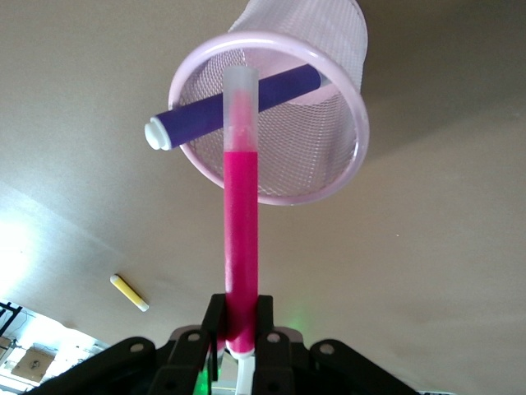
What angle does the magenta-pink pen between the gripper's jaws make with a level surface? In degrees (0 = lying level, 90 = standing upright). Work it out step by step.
Ends: lower (241,358); upper (241,66)
Axis, upper to lower (right, down, forward): (-0.01, 0.99, 0.16)
Up: (-0.24, 0.72, -0.65)
Result: 38°.
